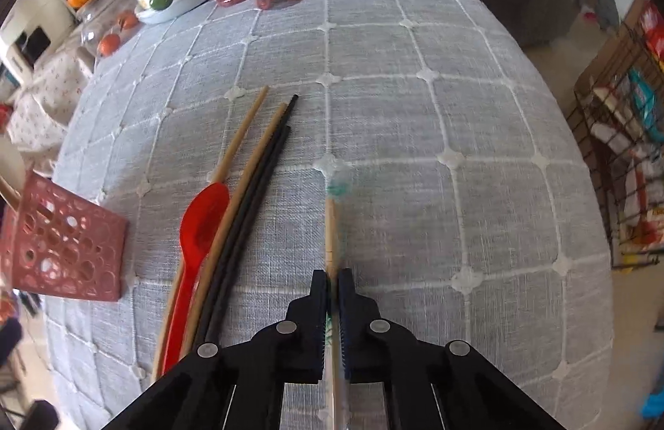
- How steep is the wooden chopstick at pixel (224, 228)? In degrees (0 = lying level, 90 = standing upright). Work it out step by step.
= Ends: upper (284, 103); lower (182, 359)
Axis, lower to upper (right, down, forward): (0.32, -0.91, 0.26)
Up: (-0.11, -0.25, -0.96)
Result: 3 degrees
